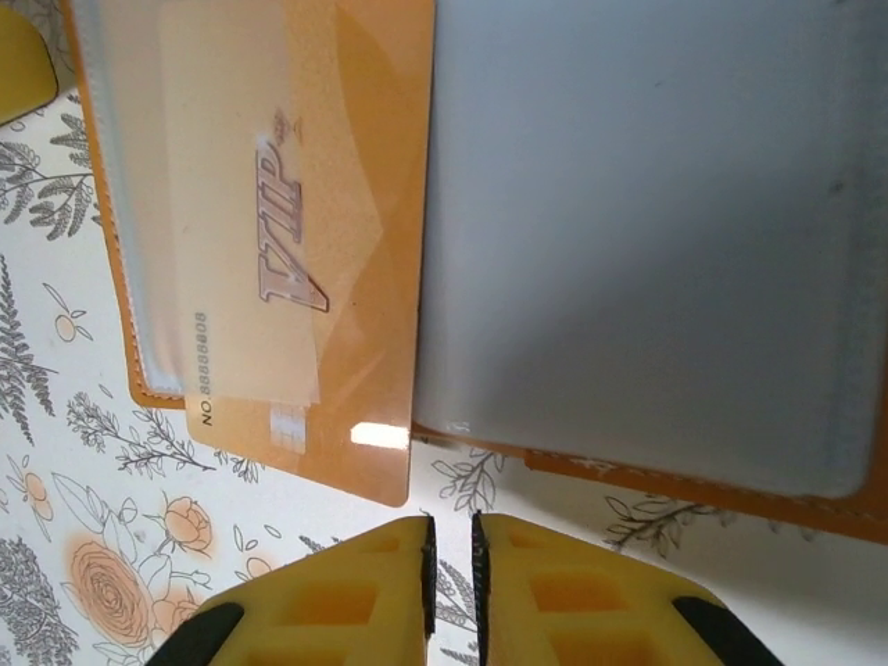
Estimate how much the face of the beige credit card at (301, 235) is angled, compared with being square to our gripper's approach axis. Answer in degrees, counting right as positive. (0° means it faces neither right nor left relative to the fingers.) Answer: -23
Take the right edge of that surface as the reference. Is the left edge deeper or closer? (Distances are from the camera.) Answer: Deeper
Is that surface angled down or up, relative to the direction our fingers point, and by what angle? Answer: Up by 12 deg
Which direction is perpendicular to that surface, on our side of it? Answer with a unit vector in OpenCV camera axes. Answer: (-0.39, 0.21, -0.90)
